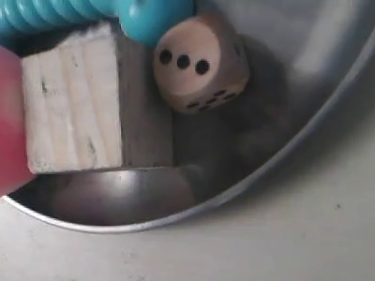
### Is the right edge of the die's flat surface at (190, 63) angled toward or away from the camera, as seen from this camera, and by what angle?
Toward by 23°.

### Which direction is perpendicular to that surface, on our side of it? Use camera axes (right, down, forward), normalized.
[-0.39, 0.00, -0.92]

